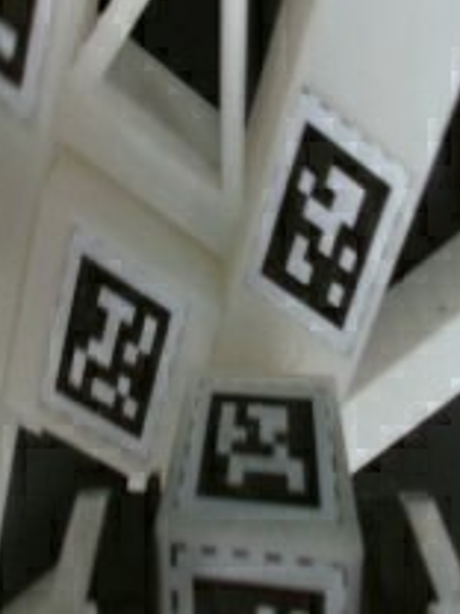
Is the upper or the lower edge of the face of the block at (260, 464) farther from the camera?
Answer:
upper
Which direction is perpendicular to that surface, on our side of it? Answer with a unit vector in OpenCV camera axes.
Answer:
x=0.03, y=-0.87, z=-0.49
